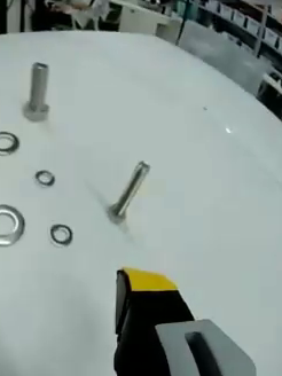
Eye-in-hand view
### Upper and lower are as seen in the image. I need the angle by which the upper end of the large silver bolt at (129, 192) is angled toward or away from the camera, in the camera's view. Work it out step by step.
Ends: upper (145, 162); lower (112, 220)
Axis, lower to upper (right, down, forward): [0.41, -0.64, -0.65]
Result: 44 degrees toward

